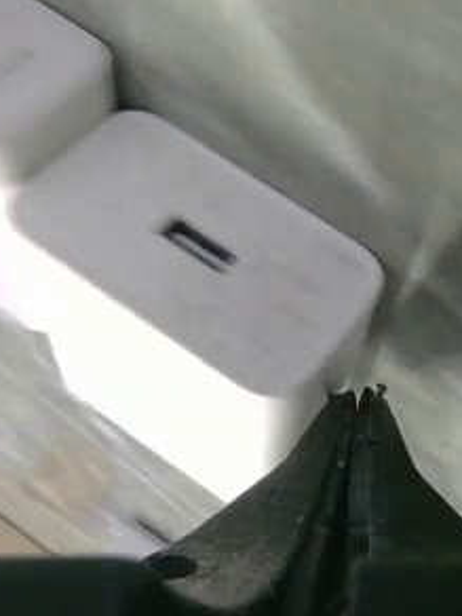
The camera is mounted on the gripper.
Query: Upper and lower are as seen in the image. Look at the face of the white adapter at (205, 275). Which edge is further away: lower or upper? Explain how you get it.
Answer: Normal (right, down, forward): (0.02, -0.50, -0.87)
Result: Upper.
